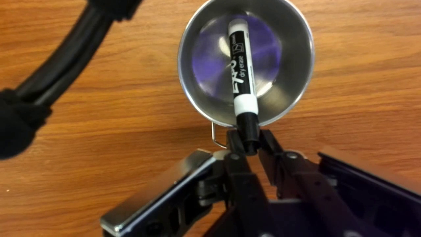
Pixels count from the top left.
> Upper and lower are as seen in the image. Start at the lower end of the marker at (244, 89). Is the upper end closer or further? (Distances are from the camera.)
further
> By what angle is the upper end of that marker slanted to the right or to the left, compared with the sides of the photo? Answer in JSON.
{"direction": "left", "degrees": 6}
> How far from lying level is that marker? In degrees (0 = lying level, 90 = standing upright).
39°
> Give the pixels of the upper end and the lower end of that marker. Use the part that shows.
(237, 18) and (251, 155)
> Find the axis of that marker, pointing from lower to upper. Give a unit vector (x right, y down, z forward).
(-0.03, -0.90, 0.42)
